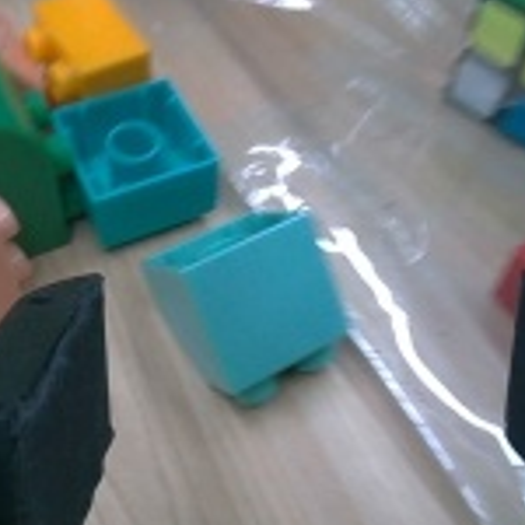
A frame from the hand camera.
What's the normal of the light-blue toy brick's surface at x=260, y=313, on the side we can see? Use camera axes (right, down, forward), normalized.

(0.41, 0.08, -0.91)

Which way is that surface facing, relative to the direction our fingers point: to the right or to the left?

To the right

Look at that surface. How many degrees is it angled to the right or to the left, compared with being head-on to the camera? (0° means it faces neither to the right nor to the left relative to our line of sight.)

To the right by 24 deg

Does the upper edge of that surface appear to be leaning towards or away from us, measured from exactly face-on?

Towards us

